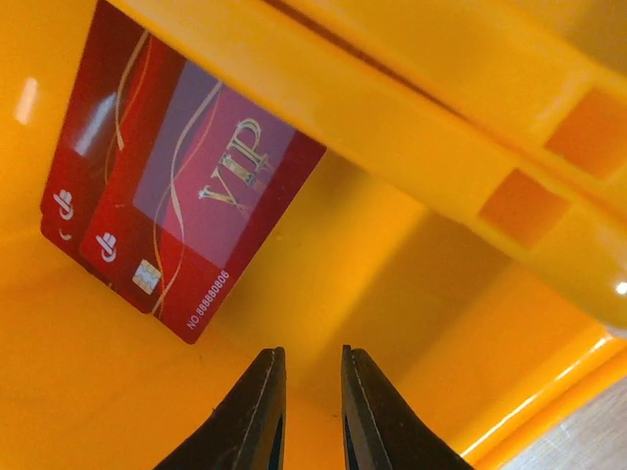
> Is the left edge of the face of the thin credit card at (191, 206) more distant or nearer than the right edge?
more distant
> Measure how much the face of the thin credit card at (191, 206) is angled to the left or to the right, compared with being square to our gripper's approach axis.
left by 13°
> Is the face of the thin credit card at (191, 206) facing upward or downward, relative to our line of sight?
down
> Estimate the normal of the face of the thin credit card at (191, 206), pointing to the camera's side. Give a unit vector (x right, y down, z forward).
[-0.23, 0.30, -0.93]
